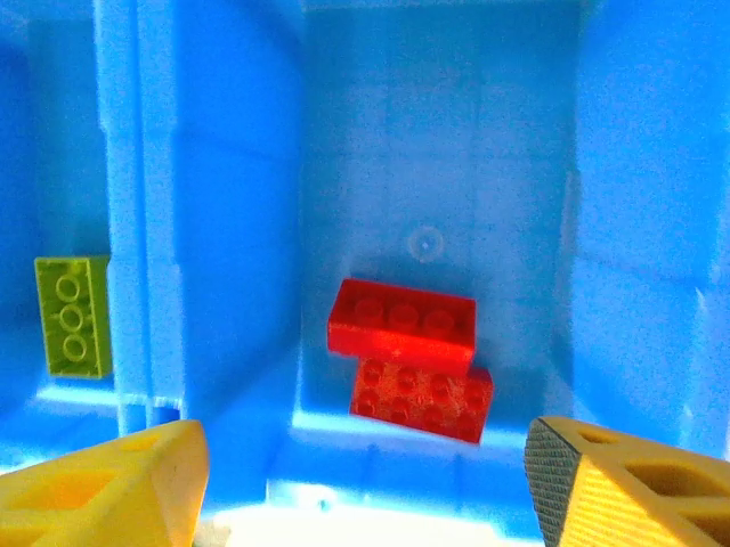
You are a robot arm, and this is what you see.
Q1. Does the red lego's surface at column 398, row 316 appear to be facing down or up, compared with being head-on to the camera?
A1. Up.

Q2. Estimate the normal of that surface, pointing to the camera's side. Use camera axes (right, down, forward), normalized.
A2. [0.09, -0.77, -0.63]

